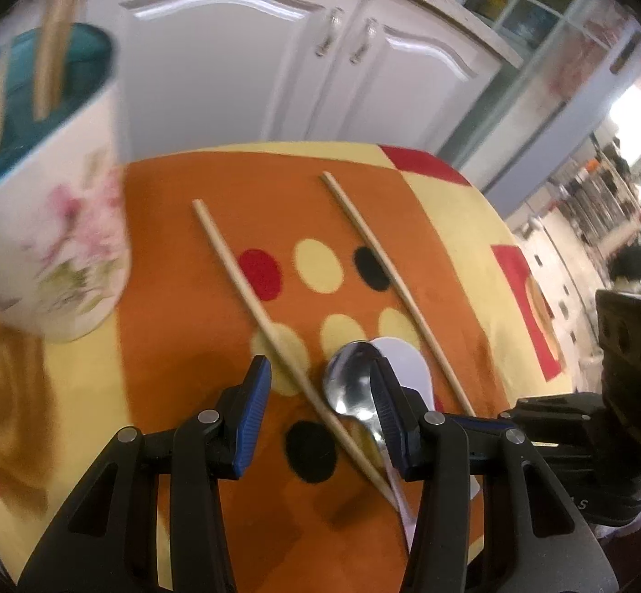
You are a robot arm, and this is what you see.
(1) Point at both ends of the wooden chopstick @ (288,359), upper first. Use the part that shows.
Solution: (194,200) and (397,507)
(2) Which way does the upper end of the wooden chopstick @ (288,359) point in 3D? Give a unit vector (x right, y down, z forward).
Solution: [-0.56, -0.81, 0.19]
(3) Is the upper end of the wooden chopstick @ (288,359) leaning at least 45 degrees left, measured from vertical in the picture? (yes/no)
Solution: no
